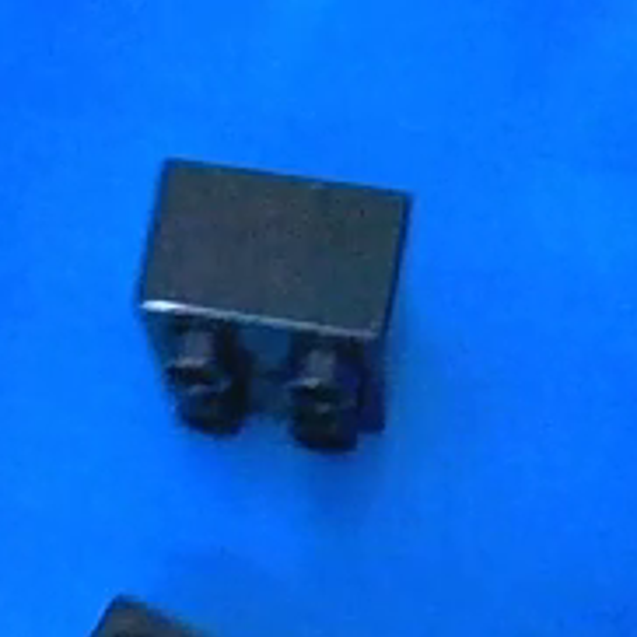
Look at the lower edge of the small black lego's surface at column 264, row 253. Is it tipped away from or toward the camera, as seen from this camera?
toward

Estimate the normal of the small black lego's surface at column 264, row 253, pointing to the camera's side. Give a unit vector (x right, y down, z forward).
(-0.03, -0.44, -0.90)

